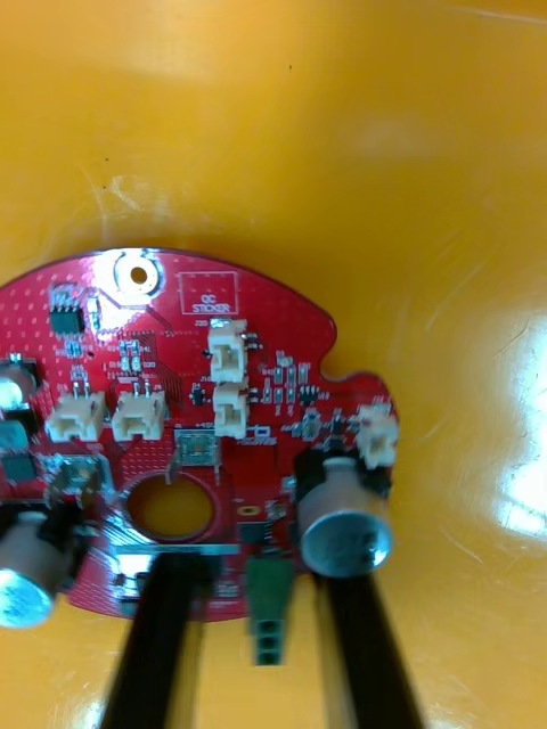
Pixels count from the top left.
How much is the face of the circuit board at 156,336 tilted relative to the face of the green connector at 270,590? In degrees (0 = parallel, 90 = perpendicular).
42°.
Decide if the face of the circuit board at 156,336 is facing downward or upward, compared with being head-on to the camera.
Downward.
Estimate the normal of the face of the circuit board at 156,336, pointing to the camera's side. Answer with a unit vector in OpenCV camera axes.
(0.07, 0.42, -0.90)
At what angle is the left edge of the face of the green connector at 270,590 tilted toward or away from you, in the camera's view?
0°.
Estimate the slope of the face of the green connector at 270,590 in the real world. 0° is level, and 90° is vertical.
34°.
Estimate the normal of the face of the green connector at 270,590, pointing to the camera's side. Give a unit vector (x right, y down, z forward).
(0.00, -0.29, -0.96)
